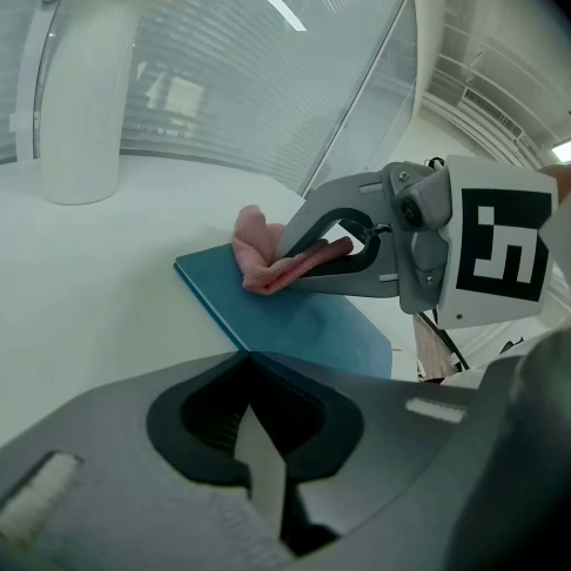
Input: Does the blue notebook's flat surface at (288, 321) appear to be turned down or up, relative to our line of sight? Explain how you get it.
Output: Normal (right, down, forward): x=0.53, y=-0.62, z=-0.58
Result: Up.
